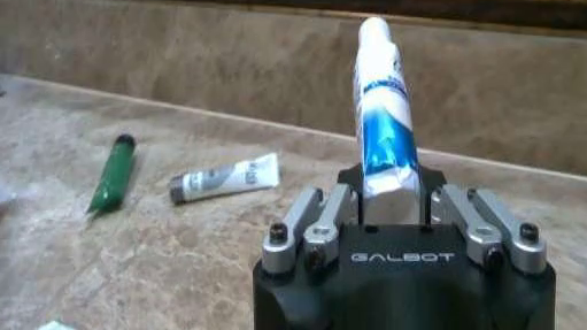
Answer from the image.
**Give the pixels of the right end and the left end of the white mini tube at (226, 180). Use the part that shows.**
(278, 171) and (169, 190)

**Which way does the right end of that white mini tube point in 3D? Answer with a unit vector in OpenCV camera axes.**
(0.99, -0.11, 0.12)

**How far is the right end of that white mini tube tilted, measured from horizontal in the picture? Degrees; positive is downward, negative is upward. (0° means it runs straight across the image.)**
-10

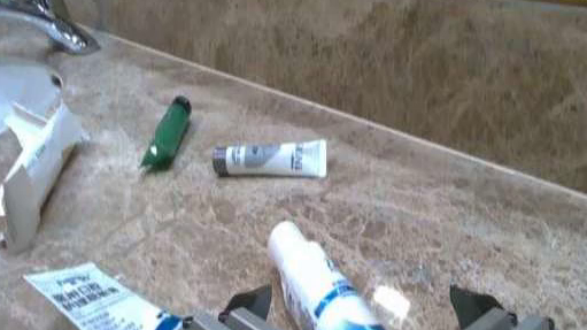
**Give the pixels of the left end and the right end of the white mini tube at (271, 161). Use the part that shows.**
(213, 162) and (327, 160)

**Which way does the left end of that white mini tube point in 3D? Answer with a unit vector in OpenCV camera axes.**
(-1.00, 0.01, 0.08)

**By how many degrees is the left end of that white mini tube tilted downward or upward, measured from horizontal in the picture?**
1 deg down

